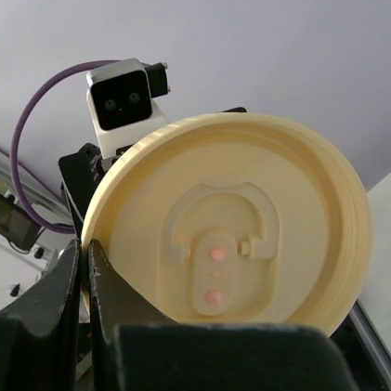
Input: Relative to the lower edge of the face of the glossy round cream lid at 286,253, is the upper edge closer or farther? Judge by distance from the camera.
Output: closer
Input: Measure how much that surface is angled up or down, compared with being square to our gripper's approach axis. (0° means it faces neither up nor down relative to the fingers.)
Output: 36 deg up
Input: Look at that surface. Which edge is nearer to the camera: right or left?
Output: left
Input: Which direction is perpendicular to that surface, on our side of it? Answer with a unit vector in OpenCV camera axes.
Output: [0.25, 0.26, -0.93]
